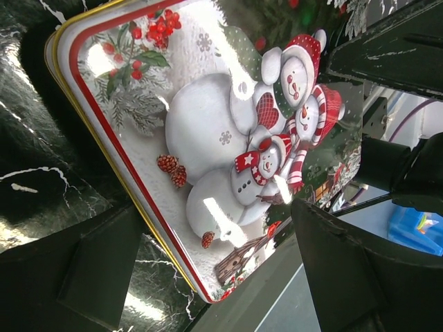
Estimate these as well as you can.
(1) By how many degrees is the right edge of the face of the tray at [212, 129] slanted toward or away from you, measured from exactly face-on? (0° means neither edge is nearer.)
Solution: 35° away from me
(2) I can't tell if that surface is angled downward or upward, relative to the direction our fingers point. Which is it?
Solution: Upward
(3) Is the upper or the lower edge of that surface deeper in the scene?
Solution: The lower edge
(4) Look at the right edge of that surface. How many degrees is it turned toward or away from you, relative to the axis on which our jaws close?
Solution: 36° away from me
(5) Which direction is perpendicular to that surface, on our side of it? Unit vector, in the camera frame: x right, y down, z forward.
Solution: [0.59, 0.29, -0.75]
